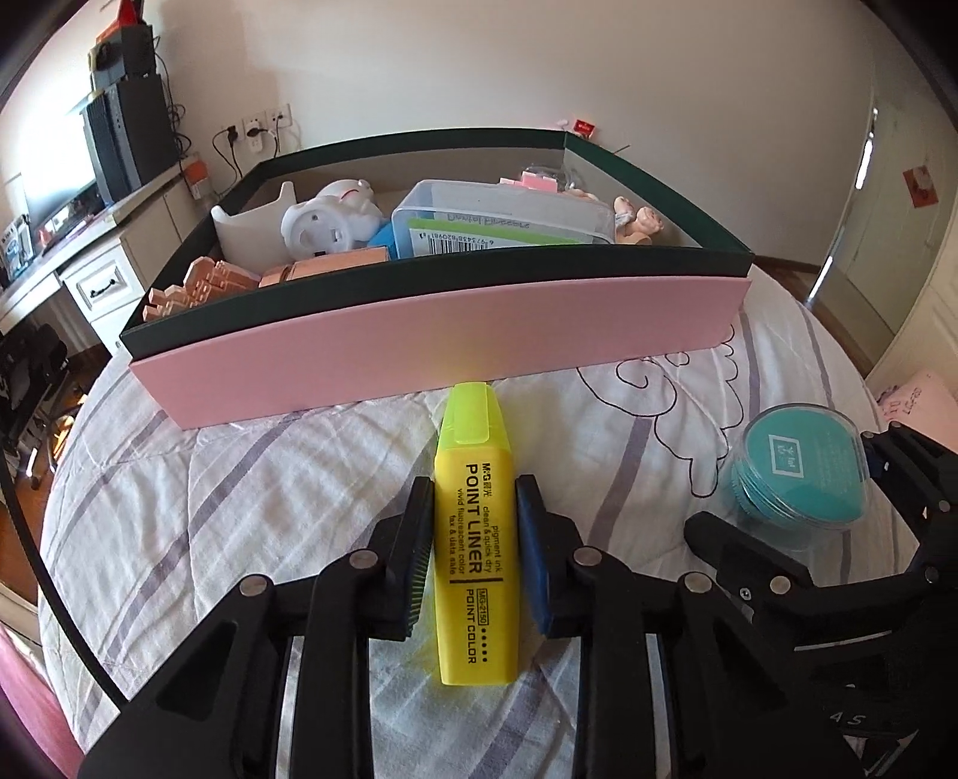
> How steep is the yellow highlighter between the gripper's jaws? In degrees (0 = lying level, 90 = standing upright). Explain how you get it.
Ends: lower x=479, y=685; upper x=472, y=382
Axis, upper to lower (right, down, forward): (0.03, 0.83, -0.56)
Up: (0.02, -0.65, -0.76)
Result: 7 deg
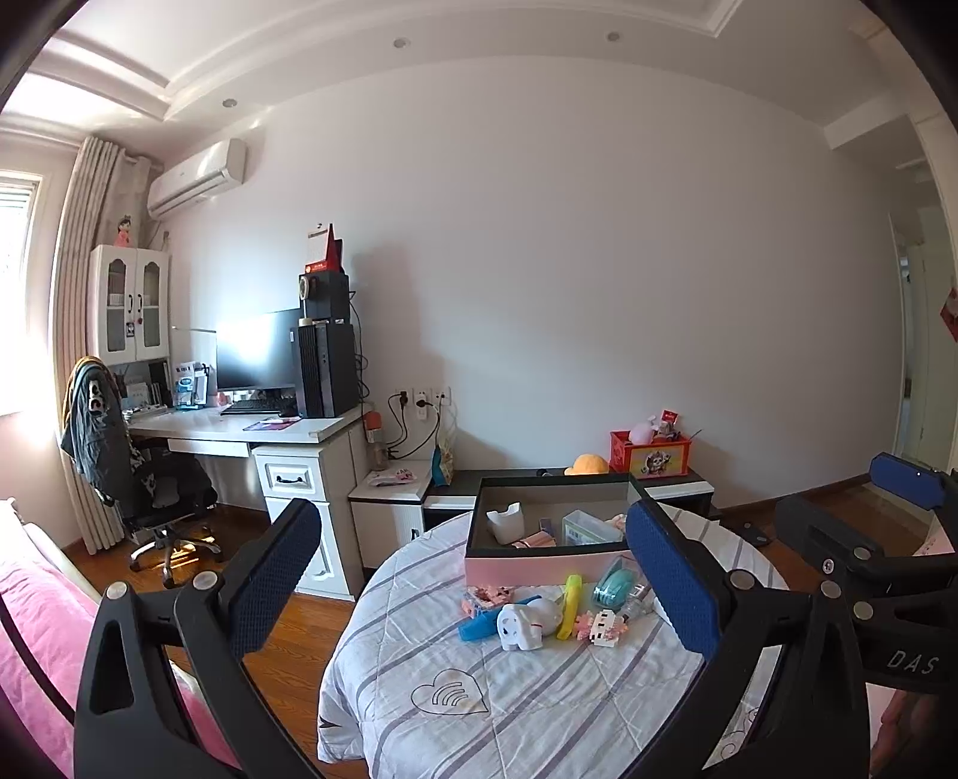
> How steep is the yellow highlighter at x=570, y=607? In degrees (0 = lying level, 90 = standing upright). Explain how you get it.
Ends: upper x=576, y=574; lower x=564, y=640
Axis, lower to upper (right, down, forward): (0.30, -0.19, 0.93)
Up: (-0.03, -0.99, -0.16)
Result: 2 deg
